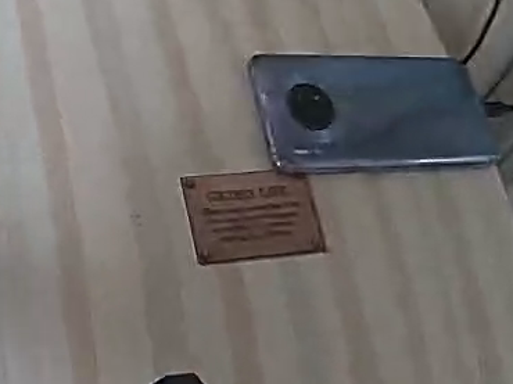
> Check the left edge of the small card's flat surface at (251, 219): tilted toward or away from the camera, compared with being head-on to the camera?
Toward.
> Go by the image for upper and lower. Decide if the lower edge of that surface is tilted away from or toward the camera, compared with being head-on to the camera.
Toward.
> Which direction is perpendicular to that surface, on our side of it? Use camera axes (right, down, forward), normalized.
(0.33, -0.47, -0.82)
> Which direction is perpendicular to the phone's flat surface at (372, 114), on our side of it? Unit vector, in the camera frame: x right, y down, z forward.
(0.34, -0.47, -0.82)
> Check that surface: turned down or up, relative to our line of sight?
Up.
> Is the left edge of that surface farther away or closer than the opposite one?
Closer.
